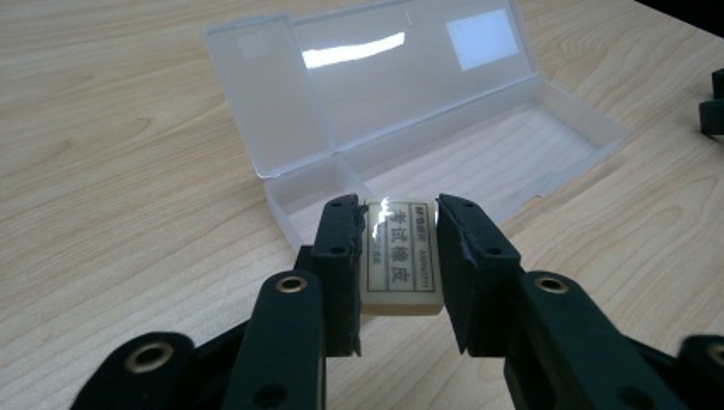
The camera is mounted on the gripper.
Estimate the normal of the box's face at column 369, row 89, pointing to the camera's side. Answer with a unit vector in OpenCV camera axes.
[0.47, -0.01, -0.88]

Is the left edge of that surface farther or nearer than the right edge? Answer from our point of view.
nearer

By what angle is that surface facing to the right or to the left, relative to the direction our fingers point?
29 deg to the right

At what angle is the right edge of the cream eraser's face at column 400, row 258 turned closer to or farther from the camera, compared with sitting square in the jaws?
2 deg farther from the camera

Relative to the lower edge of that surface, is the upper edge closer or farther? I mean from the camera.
farther

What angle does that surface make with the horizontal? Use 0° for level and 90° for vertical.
4 deg

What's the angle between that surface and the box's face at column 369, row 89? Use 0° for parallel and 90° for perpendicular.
43 deg

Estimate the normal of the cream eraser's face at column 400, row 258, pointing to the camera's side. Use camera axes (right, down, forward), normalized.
[0.03, -0.59, -0.81]

